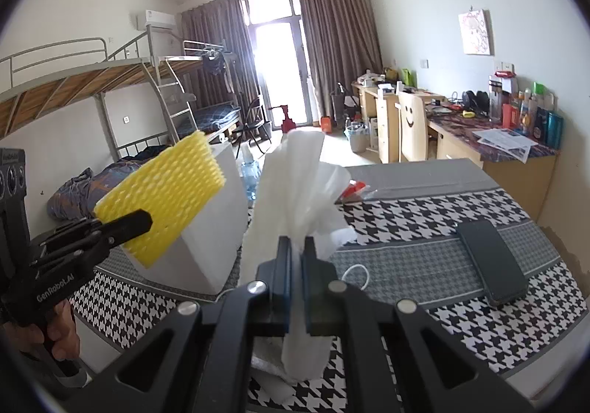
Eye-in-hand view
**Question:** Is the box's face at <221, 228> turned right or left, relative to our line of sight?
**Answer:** Right

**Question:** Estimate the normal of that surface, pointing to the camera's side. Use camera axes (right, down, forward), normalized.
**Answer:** (0.98, -0.04, -0.19)

